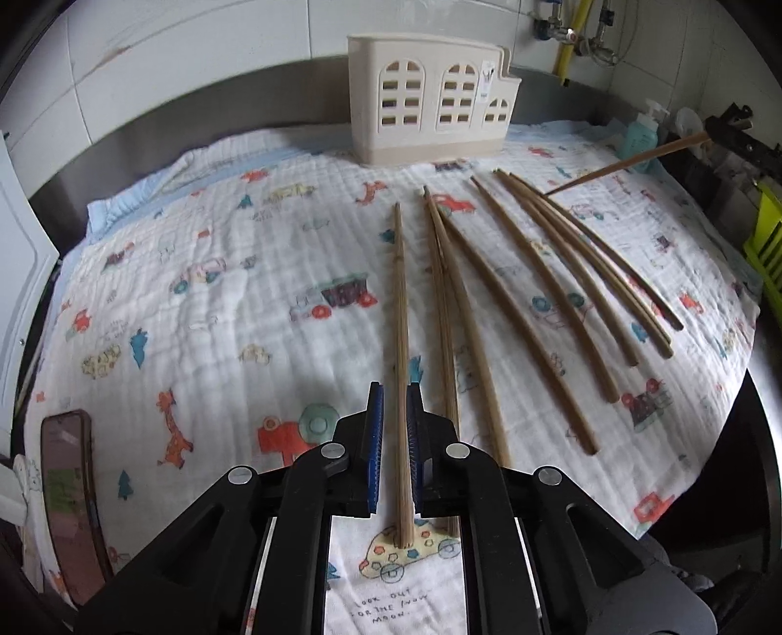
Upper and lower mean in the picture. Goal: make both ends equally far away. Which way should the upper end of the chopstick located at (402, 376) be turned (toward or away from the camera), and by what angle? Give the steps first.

Ends: upper (398, 202); lower (404, 548)
Axis, lower to upper (right, down, forward): (0.00, -0.82, 0.57)
Result: Turn it toward the camera by 34°.

